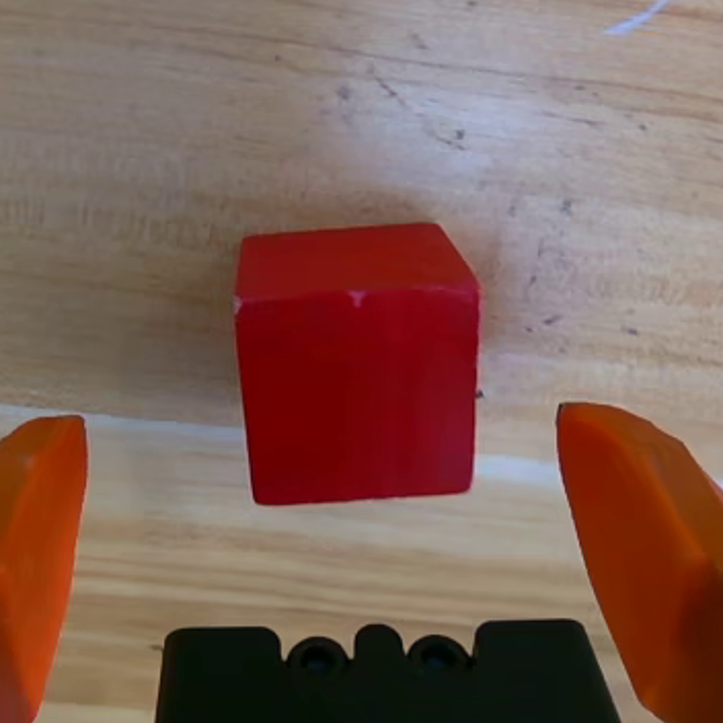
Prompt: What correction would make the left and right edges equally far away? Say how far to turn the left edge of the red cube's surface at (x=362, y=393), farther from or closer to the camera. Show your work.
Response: Normal (right, down, forward): [0.10, 0.40, -0.91]
Result: Turn it farther from the camera by 7°.

